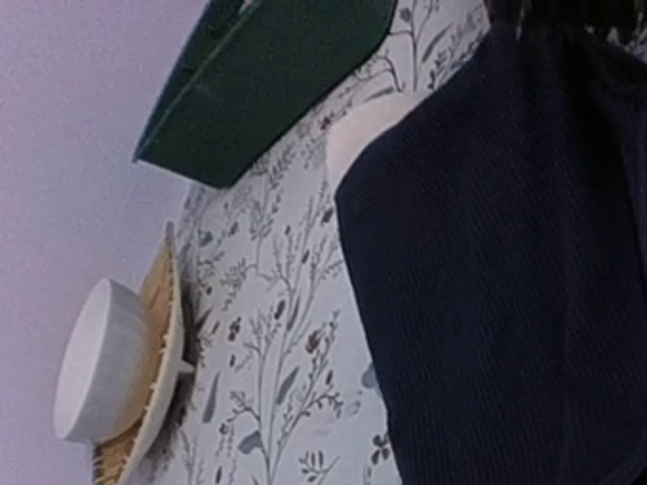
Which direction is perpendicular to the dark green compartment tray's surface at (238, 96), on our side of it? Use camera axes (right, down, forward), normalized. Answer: [-0.02, 0.85, -0.52]
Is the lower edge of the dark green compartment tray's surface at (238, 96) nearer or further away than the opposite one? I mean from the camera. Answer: further away
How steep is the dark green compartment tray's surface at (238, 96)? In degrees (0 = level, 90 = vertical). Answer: 83 deg
